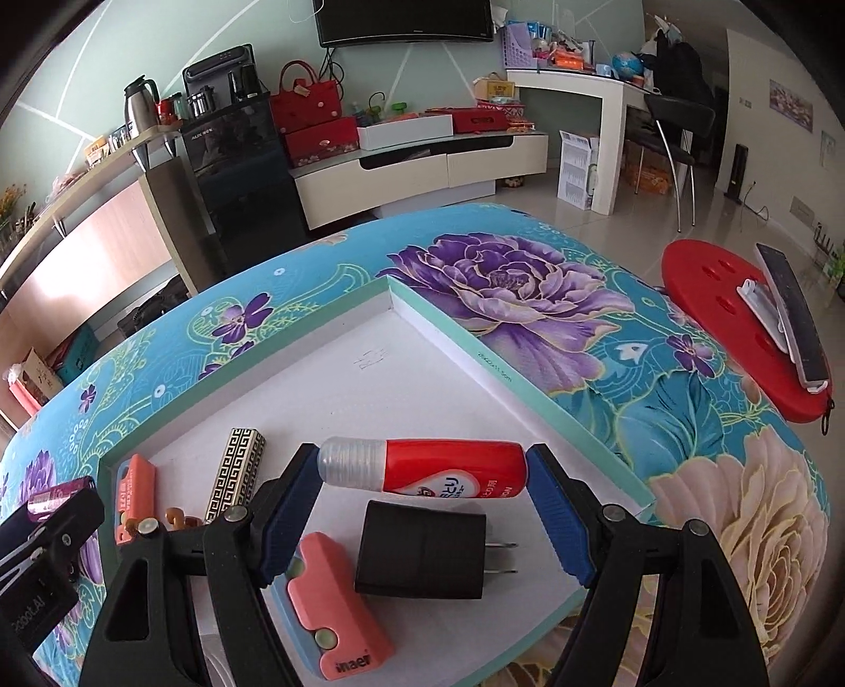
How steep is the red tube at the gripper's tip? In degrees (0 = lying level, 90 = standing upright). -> 10°
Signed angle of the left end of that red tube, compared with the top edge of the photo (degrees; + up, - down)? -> 2
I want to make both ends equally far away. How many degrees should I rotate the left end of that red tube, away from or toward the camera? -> turn it away from the camera by 2°
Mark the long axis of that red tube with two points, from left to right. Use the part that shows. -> (317, 460) and (527, 469)
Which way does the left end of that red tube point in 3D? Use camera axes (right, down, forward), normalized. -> x=-1.00, y=-0.05, z=-0.02
